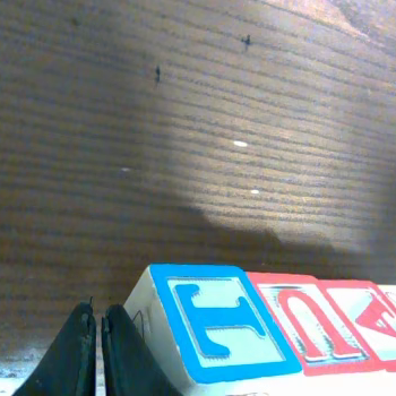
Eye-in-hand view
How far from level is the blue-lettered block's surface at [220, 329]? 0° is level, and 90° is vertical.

46 deg

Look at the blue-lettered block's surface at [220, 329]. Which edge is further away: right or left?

right

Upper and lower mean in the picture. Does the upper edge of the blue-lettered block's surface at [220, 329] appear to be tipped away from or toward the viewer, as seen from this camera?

away

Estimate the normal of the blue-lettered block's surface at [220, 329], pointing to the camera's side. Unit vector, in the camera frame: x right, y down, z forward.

x=0.47, y=-0.68, z=-0.56

